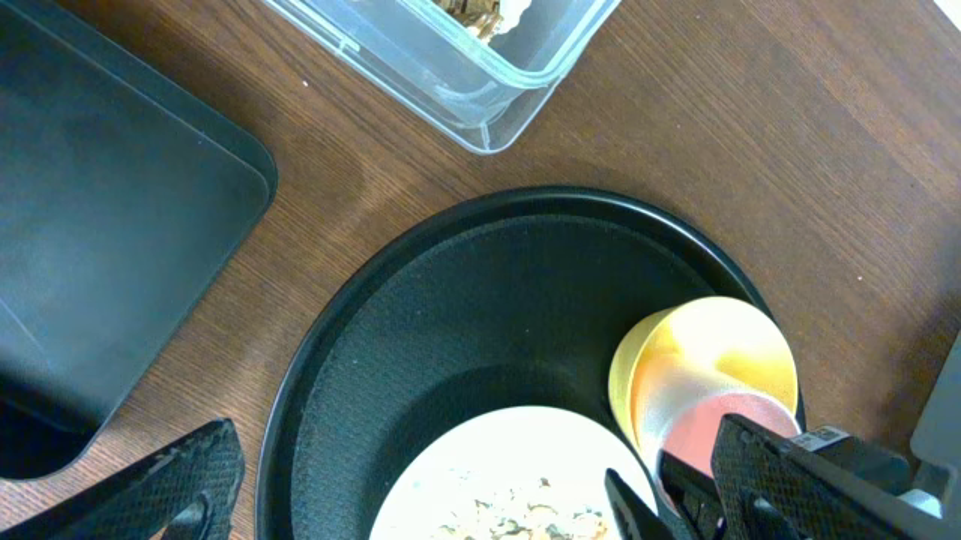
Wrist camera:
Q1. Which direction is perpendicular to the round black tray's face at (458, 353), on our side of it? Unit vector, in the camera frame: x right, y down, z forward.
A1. [0.26, -0.03, -0.97]

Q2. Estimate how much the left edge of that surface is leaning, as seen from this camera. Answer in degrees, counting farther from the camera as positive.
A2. -13

